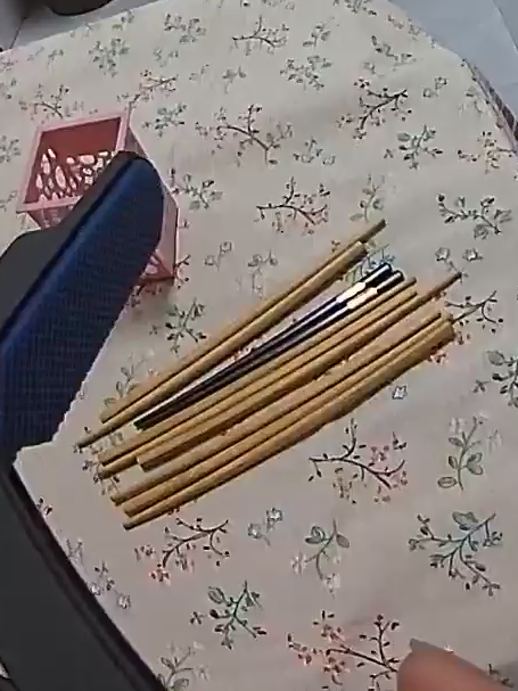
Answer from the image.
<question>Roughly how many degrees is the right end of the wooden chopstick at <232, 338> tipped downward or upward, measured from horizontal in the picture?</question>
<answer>Up by 35 degrees.</answer>
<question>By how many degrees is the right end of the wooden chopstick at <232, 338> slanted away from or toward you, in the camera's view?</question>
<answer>Toward by 2 degrees.</answer>
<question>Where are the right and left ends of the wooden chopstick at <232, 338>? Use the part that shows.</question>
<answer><386, 225> and <75, 441></answer>
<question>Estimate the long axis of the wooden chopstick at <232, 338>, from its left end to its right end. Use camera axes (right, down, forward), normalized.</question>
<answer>x=0.80, y=-0.60, z=0.00</answer>
